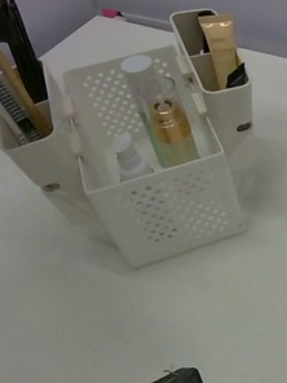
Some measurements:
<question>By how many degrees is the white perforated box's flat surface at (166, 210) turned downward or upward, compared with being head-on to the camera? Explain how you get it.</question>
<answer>Normal (right, down, forward): (0.16, 0.61, -0.77)
Result: Down by 41°</answer>
